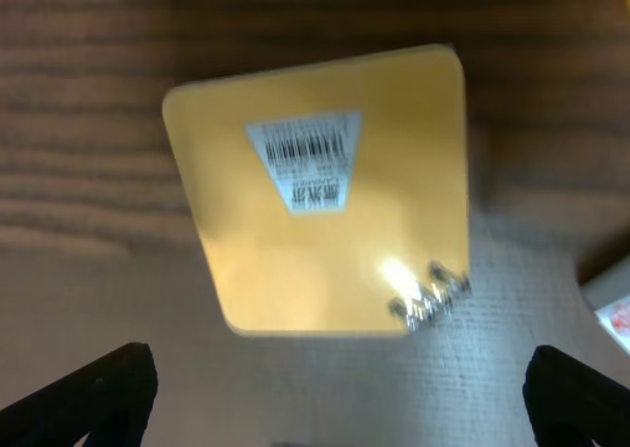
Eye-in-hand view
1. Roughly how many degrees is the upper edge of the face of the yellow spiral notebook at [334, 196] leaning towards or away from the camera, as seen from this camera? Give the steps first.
Normal (right, down, forward): [-0.22, 0.39, -0.89]
Result: 20 deg towards
